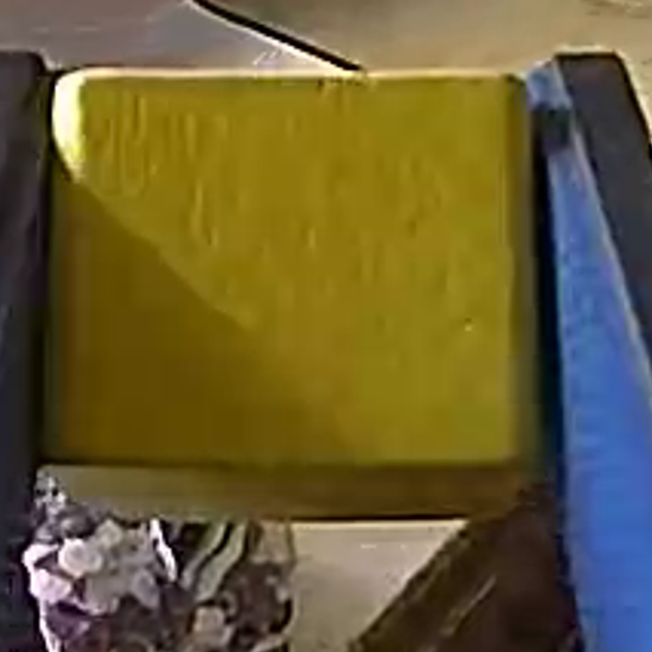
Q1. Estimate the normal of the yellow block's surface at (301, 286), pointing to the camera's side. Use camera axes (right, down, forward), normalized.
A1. x=0.01, y=-0.22, z=-0.98

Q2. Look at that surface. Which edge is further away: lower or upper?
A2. Upper

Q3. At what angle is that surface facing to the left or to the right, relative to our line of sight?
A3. 0°

